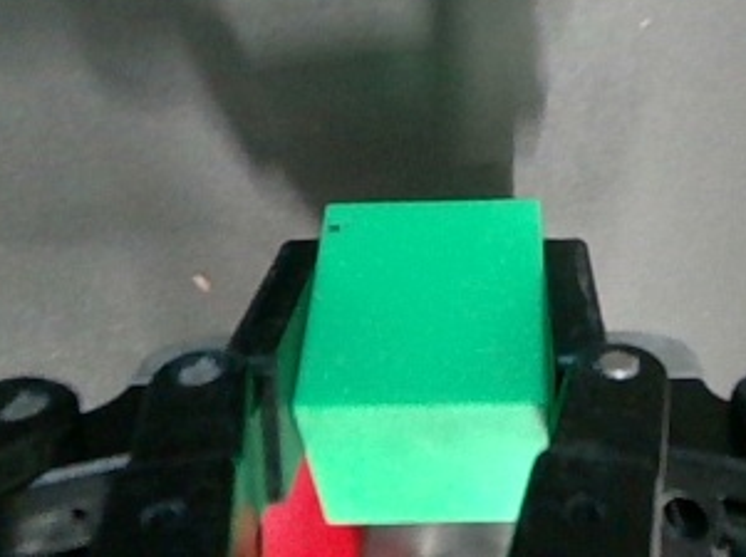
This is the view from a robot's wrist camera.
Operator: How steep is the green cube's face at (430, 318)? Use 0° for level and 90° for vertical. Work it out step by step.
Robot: Normal (right, down, forward): (-0.11, -0.63, -0.77)
Up: (0.04, 0.83, -0.56)
Result: 84 degrees
